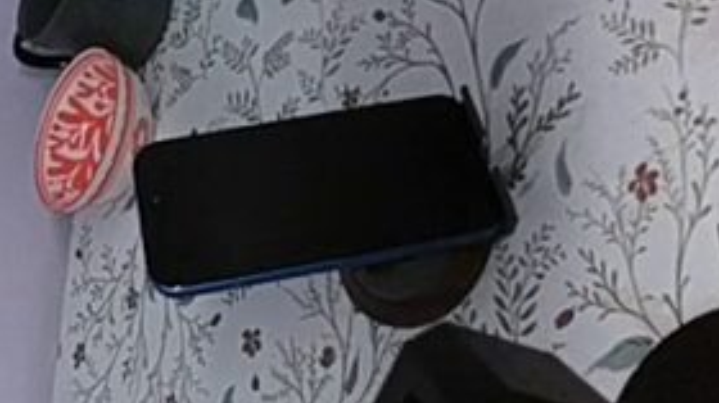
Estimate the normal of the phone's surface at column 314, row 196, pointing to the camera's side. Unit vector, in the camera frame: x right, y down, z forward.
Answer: x=0.08, y=-0.51, z=-0.86
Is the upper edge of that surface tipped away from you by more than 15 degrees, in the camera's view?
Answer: Yes.
